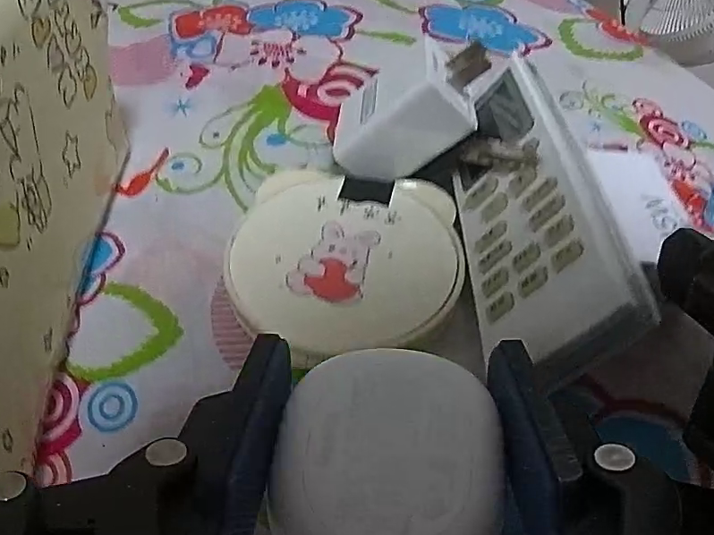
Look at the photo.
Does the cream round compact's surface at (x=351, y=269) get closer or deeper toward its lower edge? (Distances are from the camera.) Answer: closer
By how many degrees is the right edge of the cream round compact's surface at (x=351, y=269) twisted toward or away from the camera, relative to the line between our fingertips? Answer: away by 2°
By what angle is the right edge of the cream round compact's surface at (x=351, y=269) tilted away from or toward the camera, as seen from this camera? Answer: away by 1°
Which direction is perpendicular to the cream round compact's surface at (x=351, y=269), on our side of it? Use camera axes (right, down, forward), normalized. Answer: [0.02, -0.66, -0.75]
